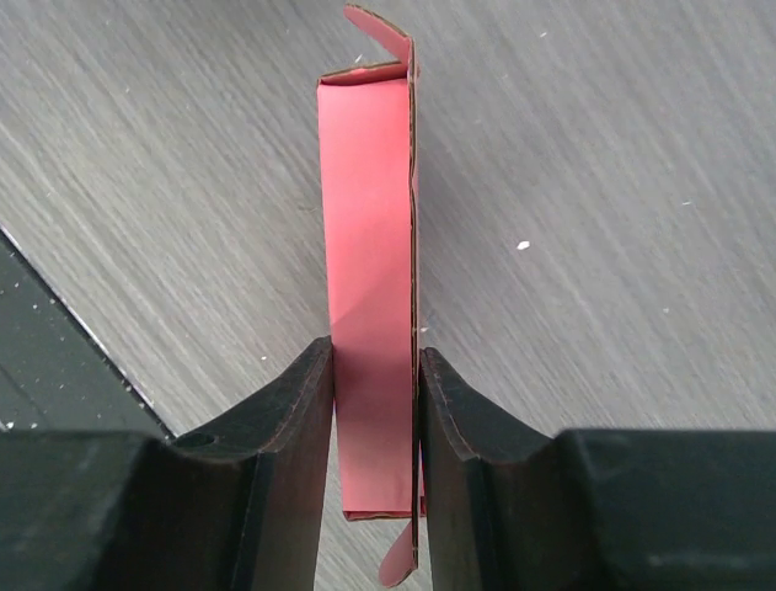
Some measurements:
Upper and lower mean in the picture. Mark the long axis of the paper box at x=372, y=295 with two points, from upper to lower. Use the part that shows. x=363, y=5 and x=381, y=584
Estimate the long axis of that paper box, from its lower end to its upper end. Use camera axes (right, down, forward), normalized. x=-0.02, y=-0.97, z=-0.22
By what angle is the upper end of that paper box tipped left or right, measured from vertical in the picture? 2° left
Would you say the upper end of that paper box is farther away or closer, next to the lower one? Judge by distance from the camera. closer
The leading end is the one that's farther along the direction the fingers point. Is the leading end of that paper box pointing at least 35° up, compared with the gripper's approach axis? yes
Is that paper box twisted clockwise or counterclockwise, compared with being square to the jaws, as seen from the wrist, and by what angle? 2° counterclockwise
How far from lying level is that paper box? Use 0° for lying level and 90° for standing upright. 5°
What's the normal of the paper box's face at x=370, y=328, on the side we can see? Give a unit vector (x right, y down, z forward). x=-0.12, y=0.22, z=-0.97
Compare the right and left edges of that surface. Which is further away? the left edge
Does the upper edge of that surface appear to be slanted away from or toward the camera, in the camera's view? toward the camera
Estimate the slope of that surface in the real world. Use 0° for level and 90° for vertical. 12°
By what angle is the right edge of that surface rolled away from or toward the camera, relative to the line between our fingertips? 7° toward the camera
